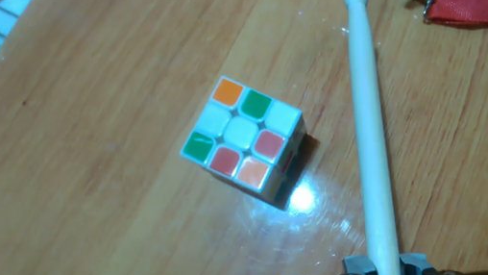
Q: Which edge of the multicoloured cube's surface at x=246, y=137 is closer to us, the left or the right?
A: right
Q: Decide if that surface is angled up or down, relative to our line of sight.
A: up
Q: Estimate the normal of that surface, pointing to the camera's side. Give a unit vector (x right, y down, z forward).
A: [-0.20, -0.26, -0.94]
